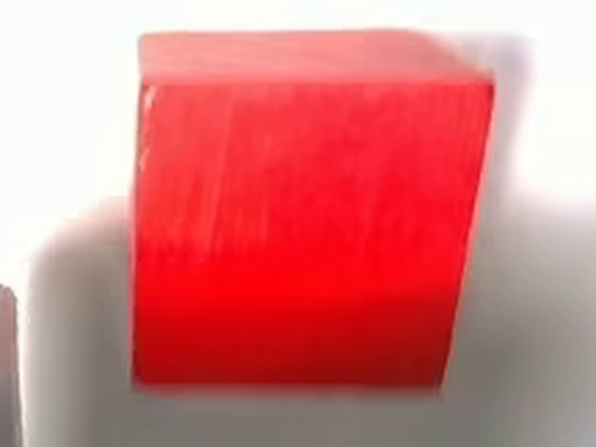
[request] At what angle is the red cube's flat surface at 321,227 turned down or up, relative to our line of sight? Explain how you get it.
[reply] Normal (right, down, forward): [0.18, 0.33, -0.93]
Result: 20 degrees down.
